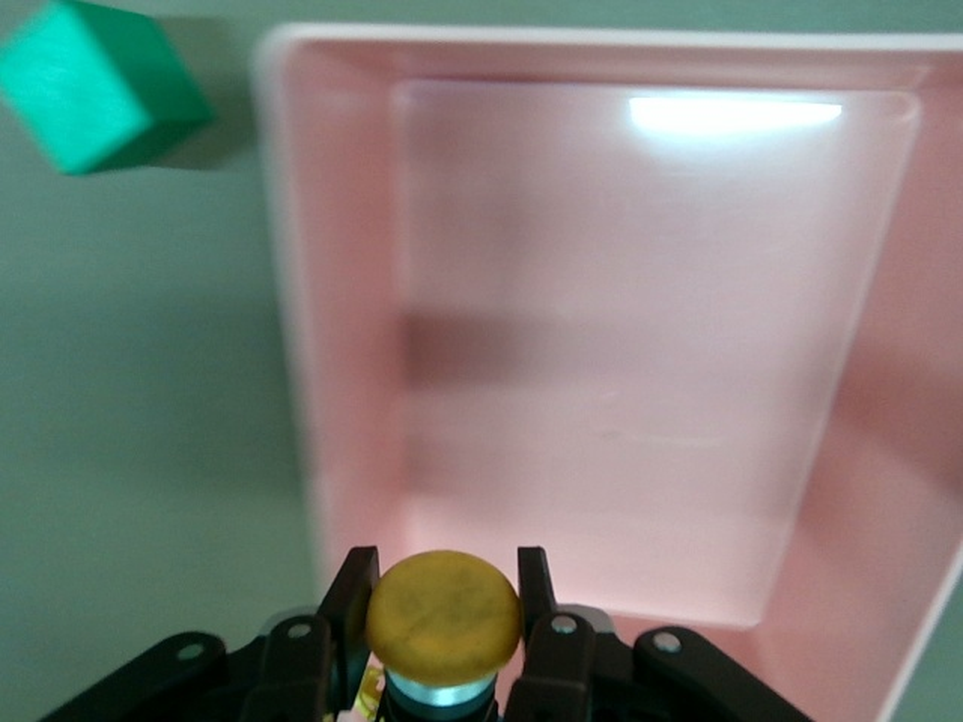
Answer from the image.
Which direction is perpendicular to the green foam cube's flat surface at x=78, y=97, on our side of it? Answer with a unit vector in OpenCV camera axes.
x=-0.13, y=0.42, z=-0.90

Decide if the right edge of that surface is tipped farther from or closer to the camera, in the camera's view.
closer

